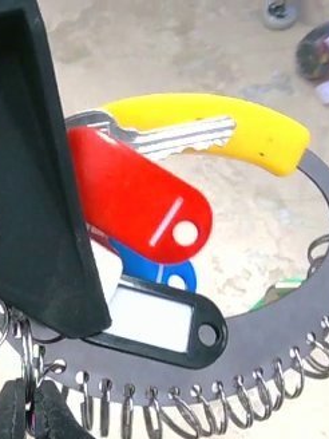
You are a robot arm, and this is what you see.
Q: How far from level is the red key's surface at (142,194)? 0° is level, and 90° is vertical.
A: 36 degrees
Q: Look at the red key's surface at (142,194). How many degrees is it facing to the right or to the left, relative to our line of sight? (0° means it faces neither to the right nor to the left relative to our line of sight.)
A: 3 degrees left
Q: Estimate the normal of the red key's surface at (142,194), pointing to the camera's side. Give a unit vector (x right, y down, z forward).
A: x=-0.02, y=0.01, z=-1.00
